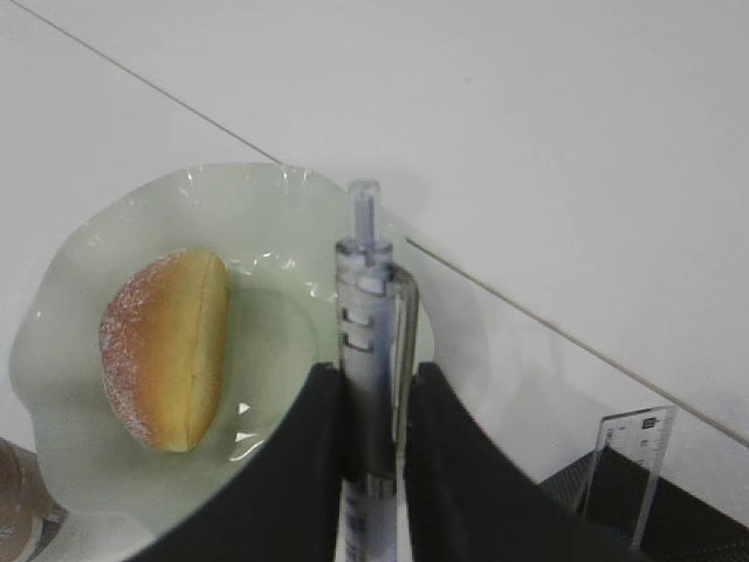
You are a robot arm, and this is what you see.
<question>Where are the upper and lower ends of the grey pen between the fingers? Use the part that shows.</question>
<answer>(x=366, y=180) and (x=378, y=561)</answer>
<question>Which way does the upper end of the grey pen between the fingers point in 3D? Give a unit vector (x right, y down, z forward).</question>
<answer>x=-0.03, y=-0.96, z=-0.28</answer>
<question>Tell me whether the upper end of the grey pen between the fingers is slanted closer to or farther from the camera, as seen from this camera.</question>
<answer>closer to the camera</answer>
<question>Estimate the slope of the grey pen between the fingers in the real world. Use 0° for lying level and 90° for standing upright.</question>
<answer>44°</answer>
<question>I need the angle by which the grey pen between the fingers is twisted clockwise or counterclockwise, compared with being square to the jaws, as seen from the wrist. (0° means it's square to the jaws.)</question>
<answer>counterclockwise by 2°</answer>
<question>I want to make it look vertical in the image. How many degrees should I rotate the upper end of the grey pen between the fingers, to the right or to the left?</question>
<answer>turn it to the right by 2°</answer>
